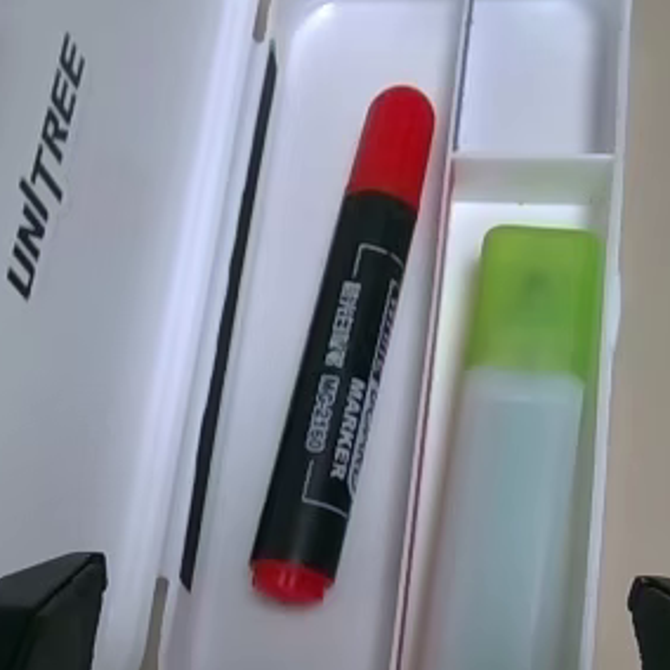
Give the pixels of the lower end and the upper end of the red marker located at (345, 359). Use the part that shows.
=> (287, 603) and (409, 87)
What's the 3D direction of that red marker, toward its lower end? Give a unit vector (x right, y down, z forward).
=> (-0.21, 0.87, -0.45)
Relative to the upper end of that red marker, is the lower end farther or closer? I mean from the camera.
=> closer
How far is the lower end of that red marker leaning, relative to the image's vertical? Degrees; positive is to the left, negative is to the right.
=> 13
